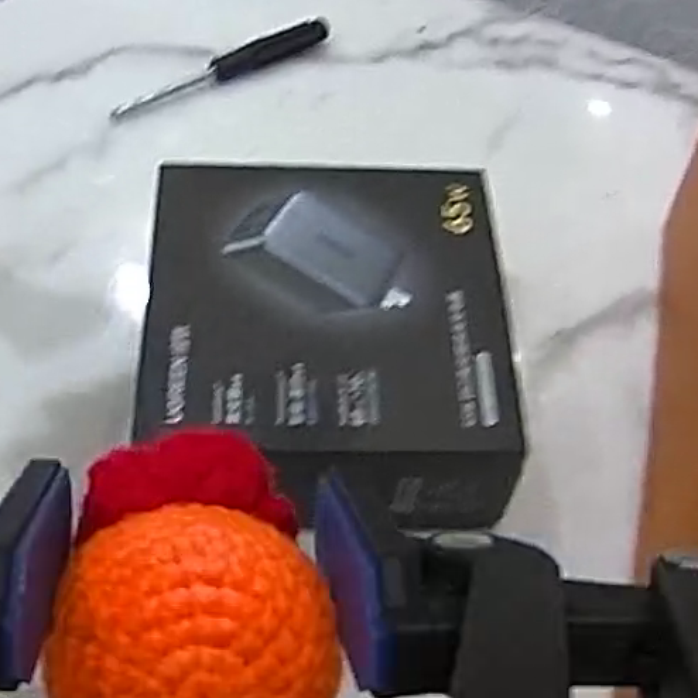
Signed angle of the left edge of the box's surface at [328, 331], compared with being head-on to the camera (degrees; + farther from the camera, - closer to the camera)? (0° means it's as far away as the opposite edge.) -4
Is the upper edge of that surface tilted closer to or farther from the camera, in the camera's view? farther from the camera
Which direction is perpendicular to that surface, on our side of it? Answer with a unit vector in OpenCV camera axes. [0.08, -0.57, -0.82]
